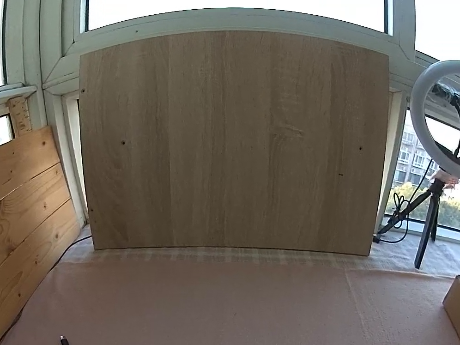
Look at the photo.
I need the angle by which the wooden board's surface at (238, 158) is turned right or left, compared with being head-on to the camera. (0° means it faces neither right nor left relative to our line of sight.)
1° left
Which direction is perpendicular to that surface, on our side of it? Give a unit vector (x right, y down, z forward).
x=-0.05, y=0.10, z=-0.99
